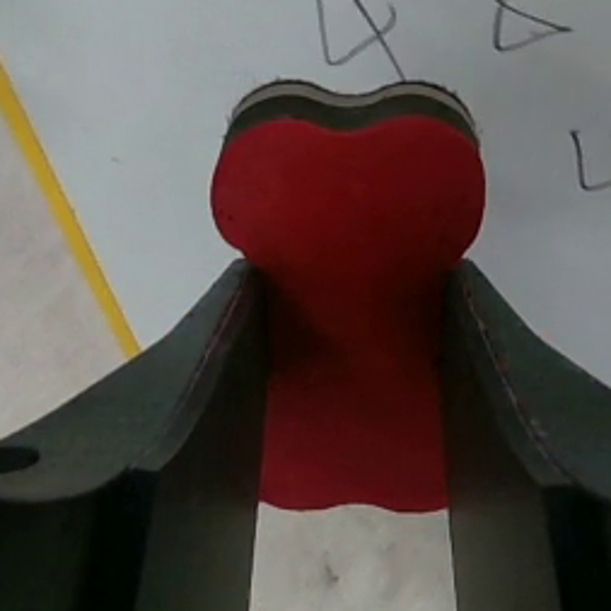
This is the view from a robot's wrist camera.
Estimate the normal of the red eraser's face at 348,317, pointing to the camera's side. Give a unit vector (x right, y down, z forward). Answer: (-0.05, 0.56, -0.83)
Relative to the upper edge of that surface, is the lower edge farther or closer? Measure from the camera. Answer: Farther
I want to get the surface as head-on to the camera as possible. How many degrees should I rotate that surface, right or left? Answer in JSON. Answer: {"turn": "right", "degrees": 1}
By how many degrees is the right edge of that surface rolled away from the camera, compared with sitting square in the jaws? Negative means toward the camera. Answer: 0
